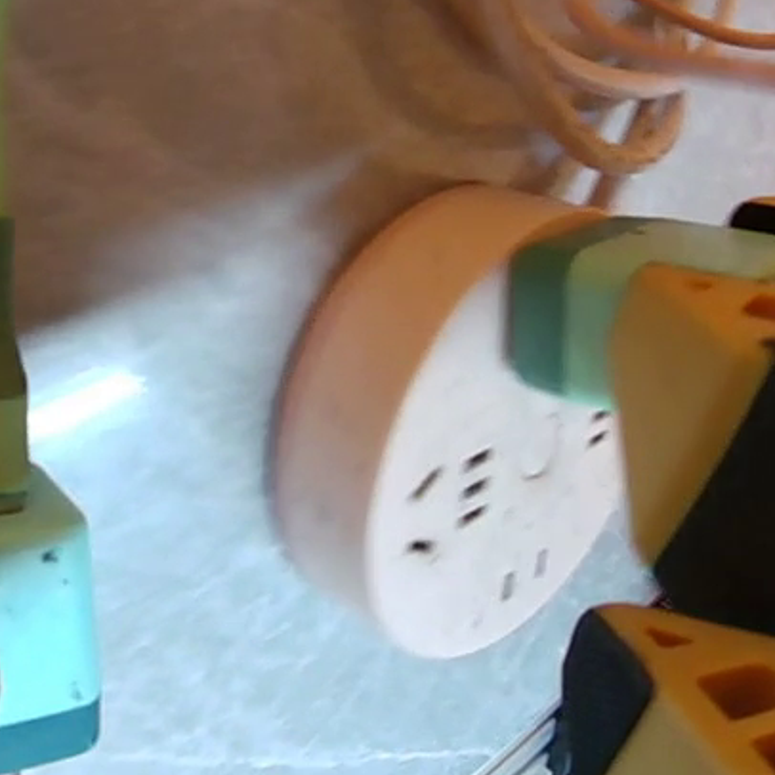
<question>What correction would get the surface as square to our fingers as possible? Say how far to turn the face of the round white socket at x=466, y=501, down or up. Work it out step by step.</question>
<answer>Normal (right, down, forward): x=0.64, y=0.31, z=-0.70
Fingers: x=-0.13, y=-0.61, z=0.78
Result: turn it down by 16°</answer>
